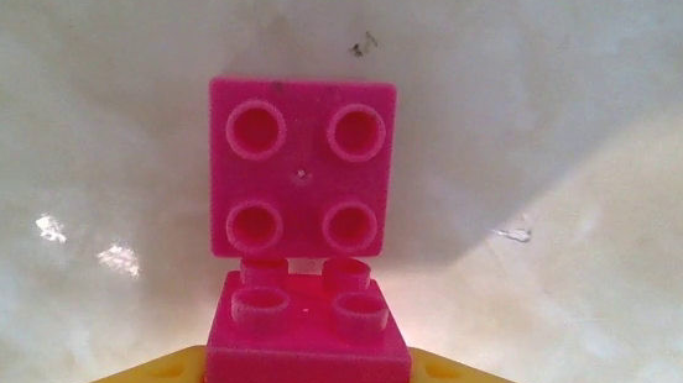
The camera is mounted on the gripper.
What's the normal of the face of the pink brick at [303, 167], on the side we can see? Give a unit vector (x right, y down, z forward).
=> [0.14, 0.22, -0.97]
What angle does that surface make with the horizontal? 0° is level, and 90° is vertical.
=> 4°
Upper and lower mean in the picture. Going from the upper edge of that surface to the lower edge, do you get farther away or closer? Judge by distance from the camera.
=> farther away
